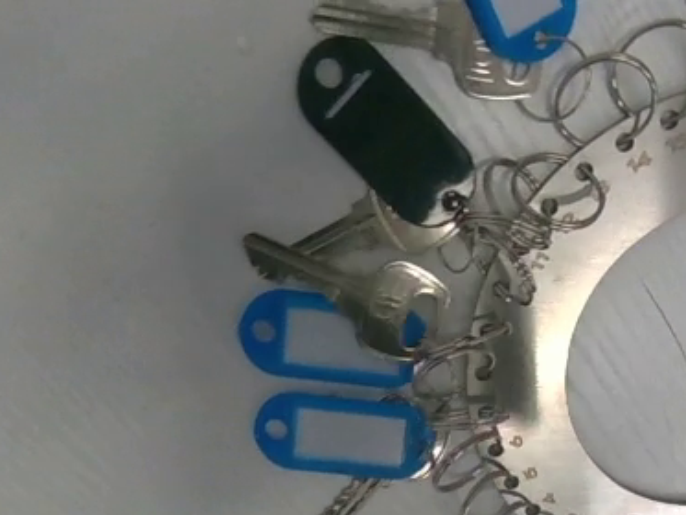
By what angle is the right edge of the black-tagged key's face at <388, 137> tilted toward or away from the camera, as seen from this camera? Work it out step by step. Normal (right, down, forward): (-0.05, 0.17, -0.98)
Result: 0°
